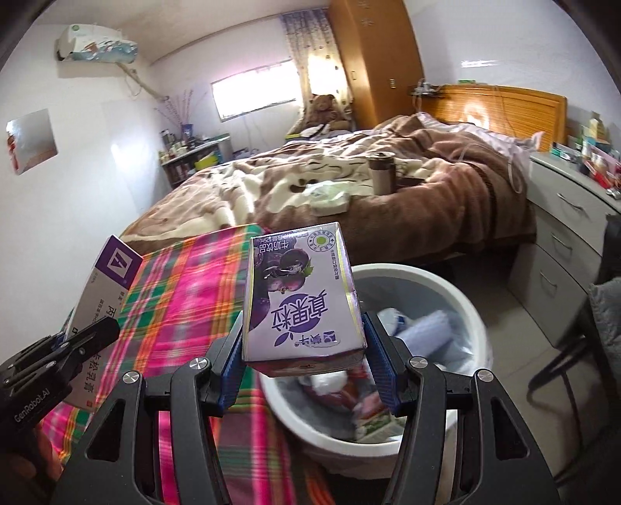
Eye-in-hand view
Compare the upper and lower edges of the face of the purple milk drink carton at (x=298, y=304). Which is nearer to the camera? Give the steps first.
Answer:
Normal (right, down, forward): [-0.14, -0.61, -0.78]
Result: the lower edge
